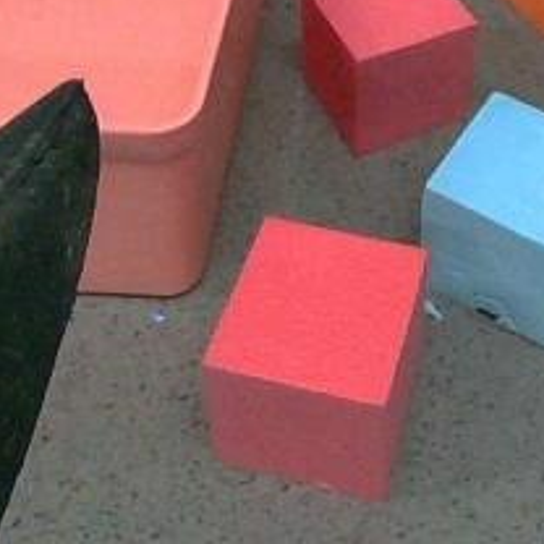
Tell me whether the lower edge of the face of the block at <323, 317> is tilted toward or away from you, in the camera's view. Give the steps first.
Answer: Normal (right, down, forward): (-0.06, -0.61, -0.79)
Result: Toward me.
